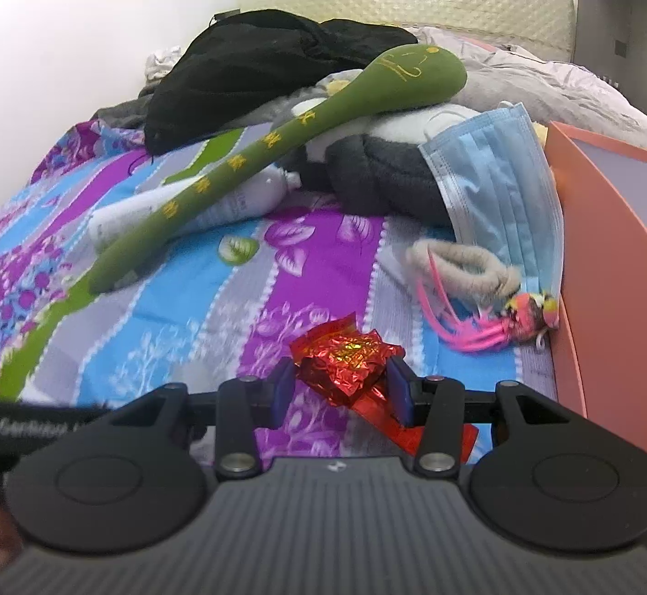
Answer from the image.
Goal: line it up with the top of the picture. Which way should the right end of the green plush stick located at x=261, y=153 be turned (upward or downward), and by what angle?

turn it down by 32°

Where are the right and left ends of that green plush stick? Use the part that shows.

x=457, y=55 and x=88, y=289

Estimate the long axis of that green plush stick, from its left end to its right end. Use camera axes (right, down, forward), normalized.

x=0.83, y=-0.55, z=-0.03

